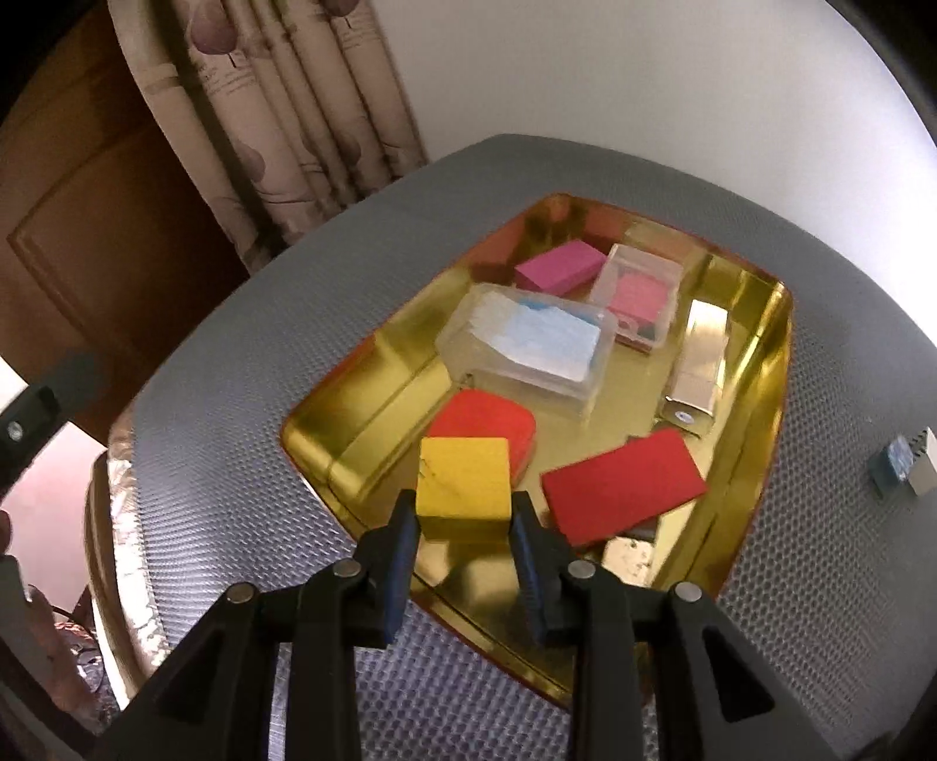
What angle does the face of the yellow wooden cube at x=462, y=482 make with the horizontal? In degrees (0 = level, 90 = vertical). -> 10 deg
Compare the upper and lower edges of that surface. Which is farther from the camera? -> upper
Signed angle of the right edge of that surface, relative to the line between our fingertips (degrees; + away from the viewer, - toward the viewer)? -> -3
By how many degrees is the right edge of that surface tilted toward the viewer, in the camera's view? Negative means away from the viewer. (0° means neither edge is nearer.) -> 3
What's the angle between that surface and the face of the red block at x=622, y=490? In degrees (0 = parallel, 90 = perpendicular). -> 12 deg
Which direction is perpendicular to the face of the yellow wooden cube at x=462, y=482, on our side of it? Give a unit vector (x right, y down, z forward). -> [-0.04, -0.65, -0.76]
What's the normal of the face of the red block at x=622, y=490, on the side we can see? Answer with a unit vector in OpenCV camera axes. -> [-0.21, -0.55, -0.81]
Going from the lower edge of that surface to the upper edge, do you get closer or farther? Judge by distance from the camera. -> farther
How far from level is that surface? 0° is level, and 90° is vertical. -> 2 deg
